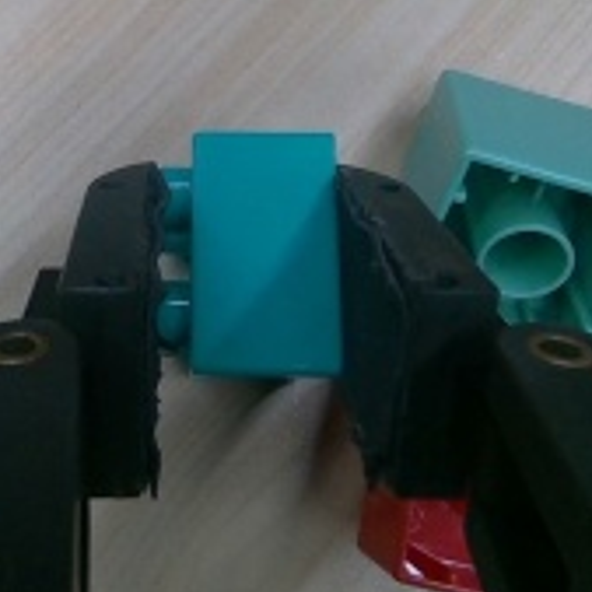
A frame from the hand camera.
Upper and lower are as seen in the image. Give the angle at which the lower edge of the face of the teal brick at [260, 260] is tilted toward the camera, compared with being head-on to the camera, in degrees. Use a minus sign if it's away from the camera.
15
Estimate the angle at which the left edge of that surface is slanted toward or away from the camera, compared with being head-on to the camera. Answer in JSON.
{"direction": "toward", "degrees": 5}
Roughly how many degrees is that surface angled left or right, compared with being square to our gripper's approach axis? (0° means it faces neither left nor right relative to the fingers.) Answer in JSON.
{"direction": "left", "degrees": 1}
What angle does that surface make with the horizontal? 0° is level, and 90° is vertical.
6°
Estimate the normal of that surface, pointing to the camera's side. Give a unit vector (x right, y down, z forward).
[0.13, -0.22, -0.97]
